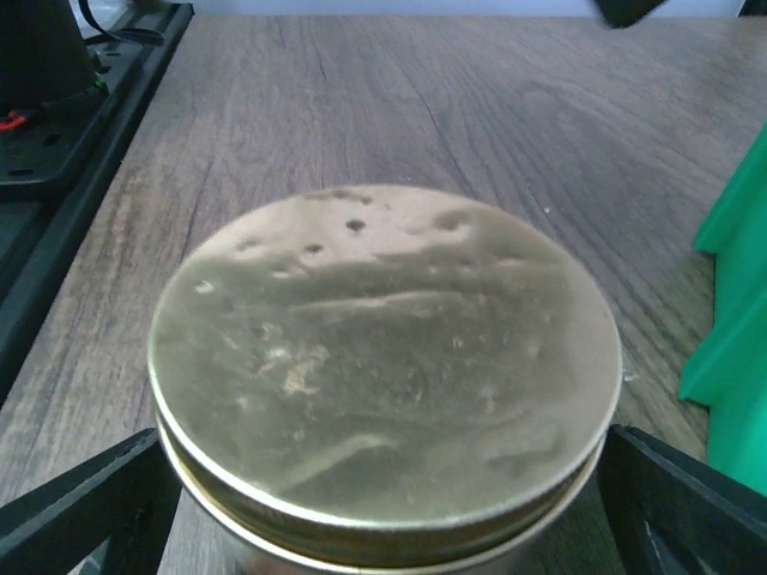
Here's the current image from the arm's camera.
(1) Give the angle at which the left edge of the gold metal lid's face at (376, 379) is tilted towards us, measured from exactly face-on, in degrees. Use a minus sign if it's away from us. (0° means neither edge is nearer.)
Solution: 2
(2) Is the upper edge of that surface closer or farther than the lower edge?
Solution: farther
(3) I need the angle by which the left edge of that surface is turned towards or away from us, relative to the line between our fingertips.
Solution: 2 degrees towards
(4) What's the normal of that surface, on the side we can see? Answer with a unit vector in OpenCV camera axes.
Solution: [0.03, -0.72, -0.69]
